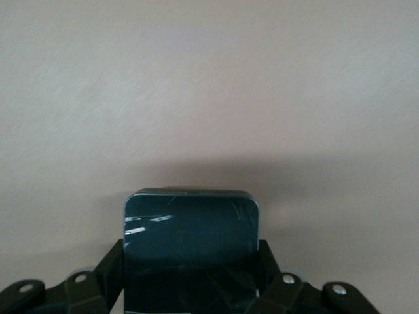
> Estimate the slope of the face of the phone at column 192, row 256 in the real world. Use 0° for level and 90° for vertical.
6°.
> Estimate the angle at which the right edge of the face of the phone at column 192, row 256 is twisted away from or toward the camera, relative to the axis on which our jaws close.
1° away from the camera.
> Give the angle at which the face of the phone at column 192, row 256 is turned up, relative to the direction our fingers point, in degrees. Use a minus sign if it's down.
7
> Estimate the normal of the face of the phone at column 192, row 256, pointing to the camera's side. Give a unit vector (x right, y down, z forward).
x=0.01, y=0.00, z=-1.00
